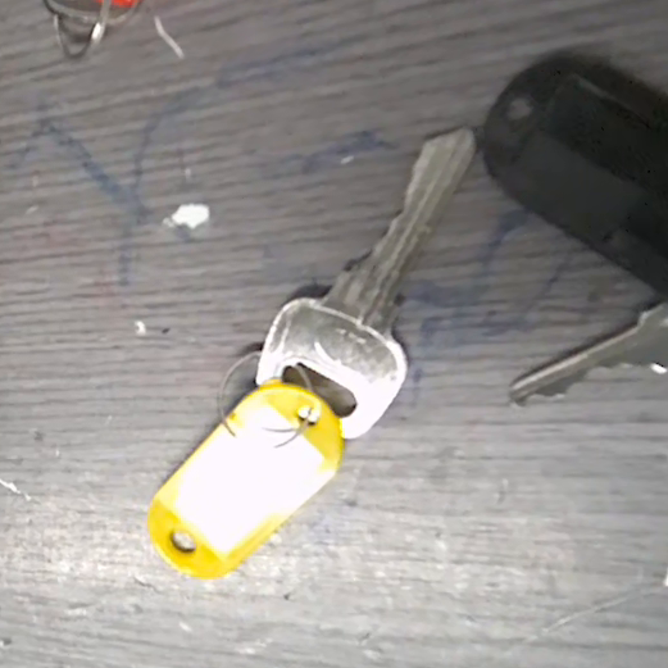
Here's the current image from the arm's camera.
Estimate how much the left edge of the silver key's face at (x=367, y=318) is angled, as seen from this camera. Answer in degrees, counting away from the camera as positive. 4
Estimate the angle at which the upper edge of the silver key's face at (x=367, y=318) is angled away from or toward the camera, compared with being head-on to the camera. toward by 13°
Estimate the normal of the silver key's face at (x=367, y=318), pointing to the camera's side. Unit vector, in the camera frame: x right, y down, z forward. (-0.10, 0.24, -0.97)
